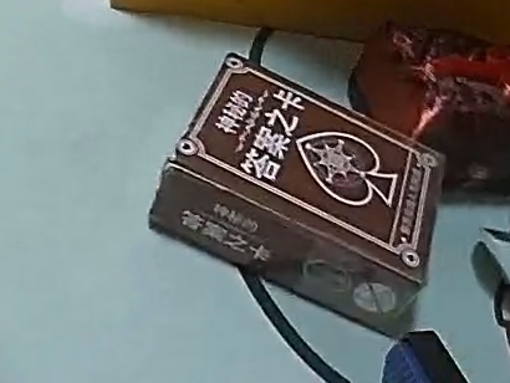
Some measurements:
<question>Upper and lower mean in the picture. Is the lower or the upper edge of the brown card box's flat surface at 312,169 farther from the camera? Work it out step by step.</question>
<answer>Normal (right, down, forward): [0.34, -0.60, -0.72]
Result: The upper edge</answer>
